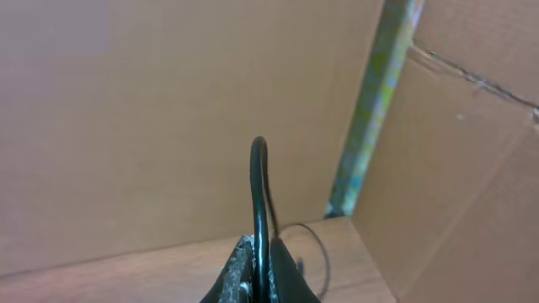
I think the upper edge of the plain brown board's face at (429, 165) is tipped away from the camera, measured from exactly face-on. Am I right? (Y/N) N
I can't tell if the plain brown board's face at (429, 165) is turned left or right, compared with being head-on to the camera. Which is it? Left
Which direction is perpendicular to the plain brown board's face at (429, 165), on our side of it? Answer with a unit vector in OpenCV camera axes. (-0.97, 0.12, -0.19)
